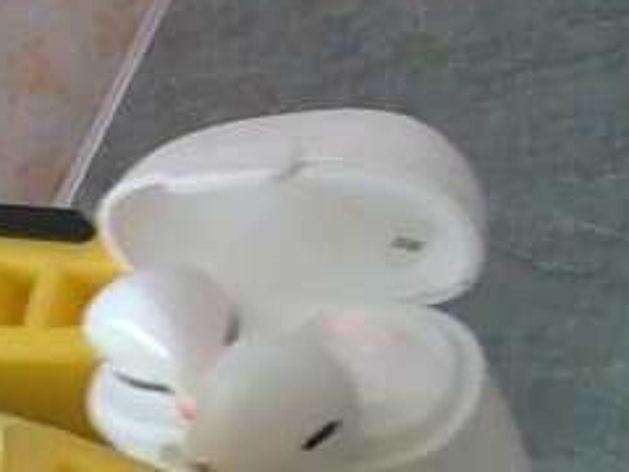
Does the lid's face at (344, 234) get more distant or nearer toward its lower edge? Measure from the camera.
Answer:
more distant
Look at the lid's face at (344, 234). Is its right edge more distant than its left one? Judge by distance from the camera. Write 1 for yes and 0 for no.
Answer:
0
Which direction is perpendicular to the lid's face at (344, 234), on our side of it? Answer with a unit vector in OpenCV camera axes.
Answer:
[-0.22, 0.69, -0.69]
